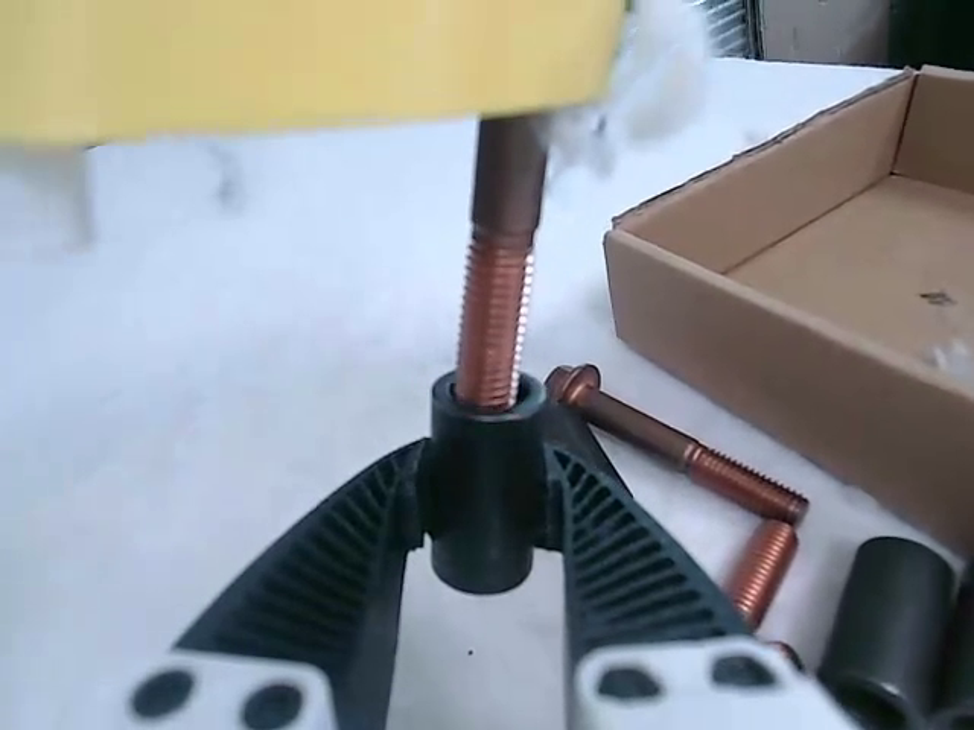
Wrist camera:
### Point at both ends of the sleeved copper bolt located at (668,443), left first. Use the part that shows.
(549,375) and (801,520)

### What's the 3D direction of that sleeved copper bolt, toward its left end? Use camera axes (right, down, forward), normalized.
x=-0.72, y=-0.43, z=0.54

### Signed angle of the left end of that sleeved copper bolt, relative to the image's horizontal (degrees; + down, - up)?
-30

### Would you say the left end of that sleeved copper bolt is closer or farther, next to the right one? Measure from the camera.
farther

